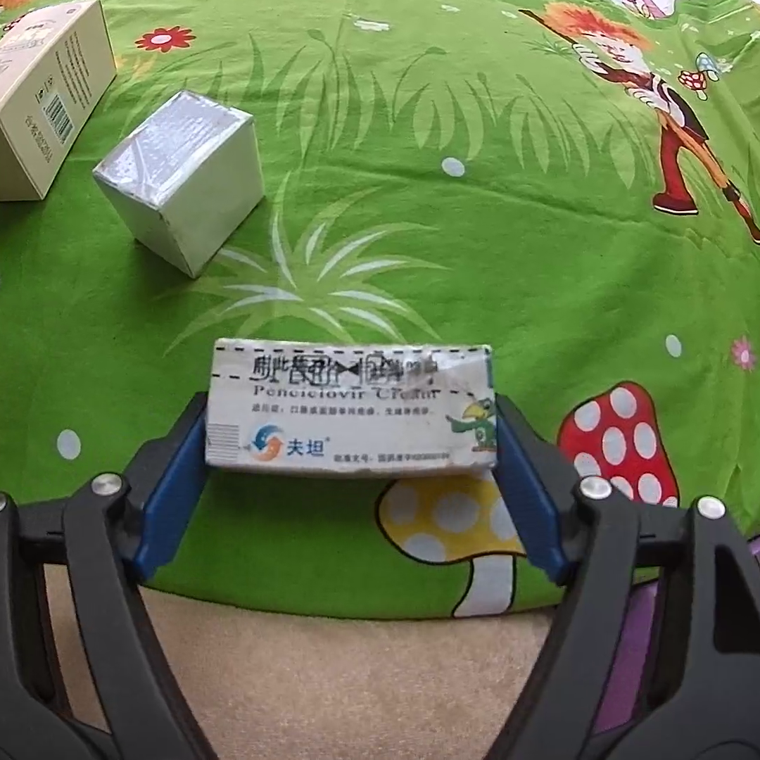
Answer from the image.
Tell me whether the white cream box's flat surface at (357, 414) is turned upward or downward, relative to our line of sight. Up
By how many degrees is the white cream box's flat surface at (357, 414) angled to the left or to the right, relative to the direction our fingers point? Right by 4°
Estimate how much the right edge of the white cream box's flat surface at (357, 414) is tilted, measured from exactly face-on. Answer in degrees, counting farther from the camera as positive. 4
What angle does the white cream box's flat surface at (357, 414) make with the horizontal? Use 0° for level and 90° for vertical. 2°
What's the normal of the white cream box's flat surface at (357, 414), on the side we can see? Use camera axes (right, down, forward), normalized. [0.12, -0.24, -0.96]
